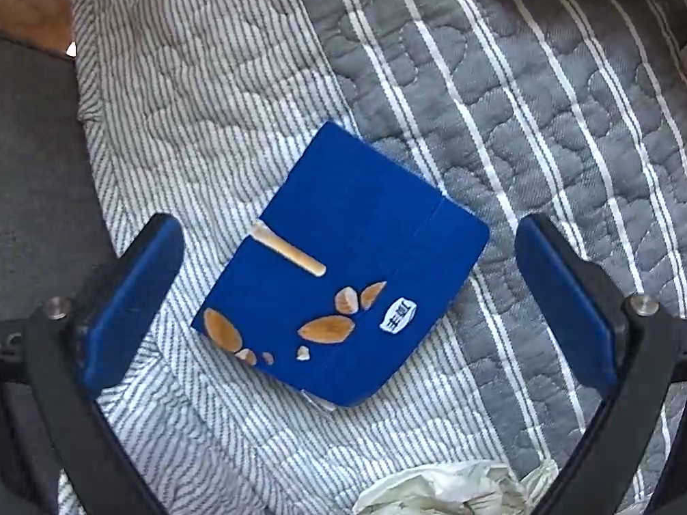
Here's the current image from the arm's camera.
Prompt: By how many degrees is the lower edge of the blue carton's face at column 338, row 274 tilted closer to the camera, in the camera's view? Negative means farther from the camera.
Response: -17

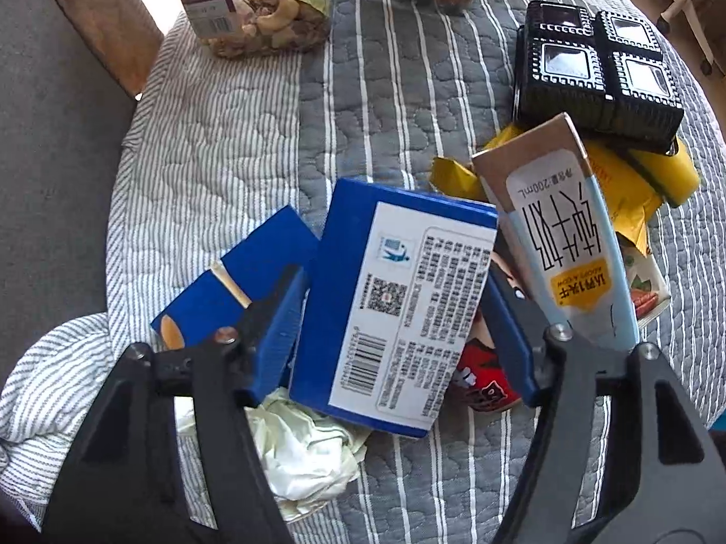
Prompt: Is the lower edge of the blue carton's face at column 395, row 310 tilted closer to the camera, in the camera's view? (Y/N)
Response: N

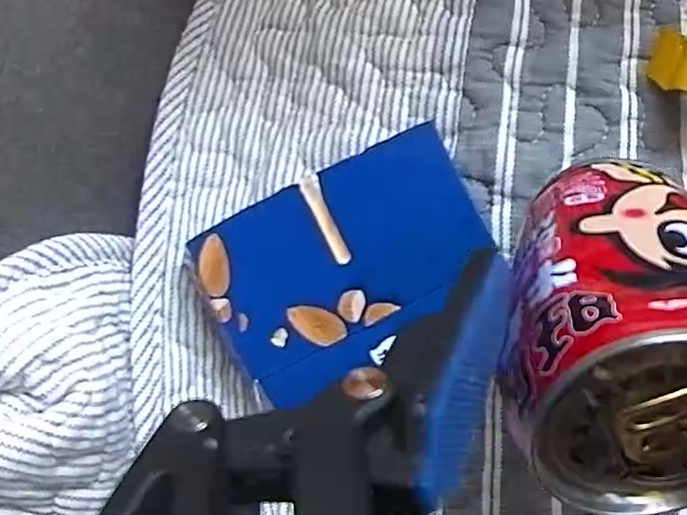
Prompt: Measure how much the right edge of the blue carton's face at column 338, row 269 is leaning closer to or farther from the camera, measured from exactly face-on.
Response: Closer to the camera by 10 degrees.

